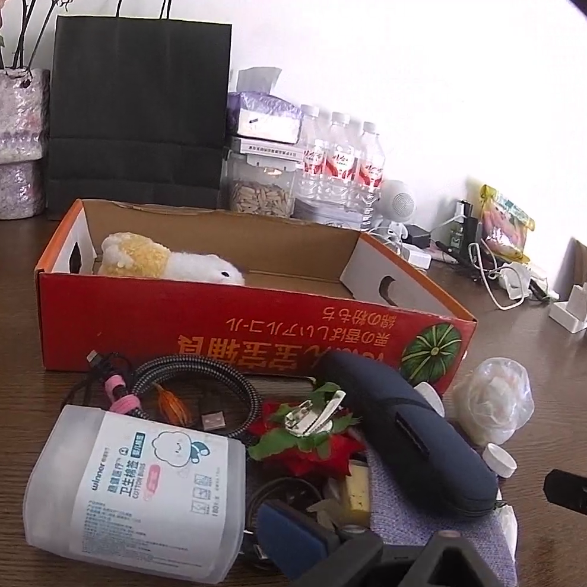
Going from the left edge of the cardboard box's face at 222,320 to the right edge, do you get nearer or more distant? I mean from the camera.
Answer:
More distant.
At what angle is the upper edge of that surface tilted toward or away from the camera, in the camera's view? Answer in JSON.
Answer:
{"direction": "toward", "degrees": 30}
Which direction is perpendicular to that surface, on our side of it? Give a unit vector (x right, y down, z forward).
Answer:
[0.30, 0.45, -0.84]
